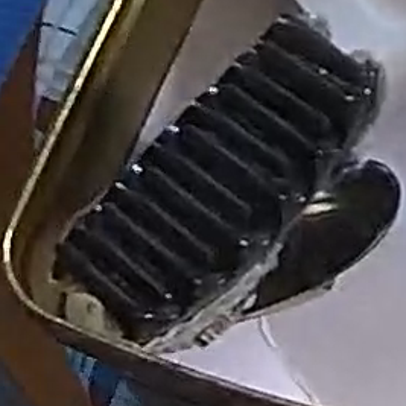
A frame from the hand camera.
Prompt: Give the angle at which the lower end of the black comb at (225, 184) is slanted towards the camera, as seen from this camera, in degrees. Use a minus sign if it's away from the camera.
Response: 8

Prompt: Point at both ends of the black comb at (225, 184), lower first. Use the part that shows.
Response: (104, 321) and (343, 40)

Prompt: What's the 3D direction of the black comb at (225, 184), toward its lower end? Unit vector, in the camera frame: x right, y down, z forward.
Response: (-0.62, 0.78, -0.11)

